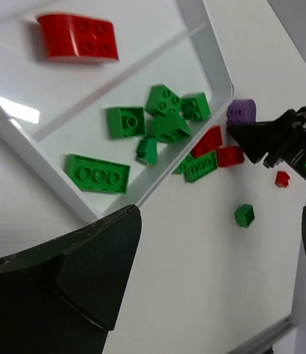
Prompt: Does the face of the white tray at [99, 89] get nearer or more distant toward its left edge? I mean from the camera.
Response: nearer

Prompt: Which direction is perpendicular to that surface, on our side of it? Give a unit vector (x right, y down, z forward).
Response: x=0.66, y=0.07, z=-0.75

